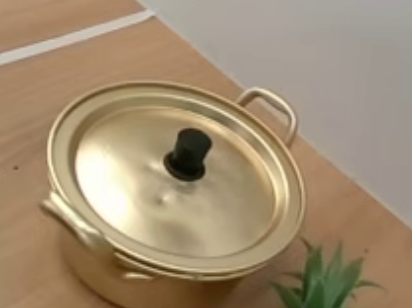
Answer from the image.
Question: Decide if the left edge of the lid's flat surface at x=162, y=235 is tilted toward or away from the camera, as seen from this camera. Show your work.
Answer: Normal (right, down, forward): (0.29, -0.72, -0.63)
Result: Toward

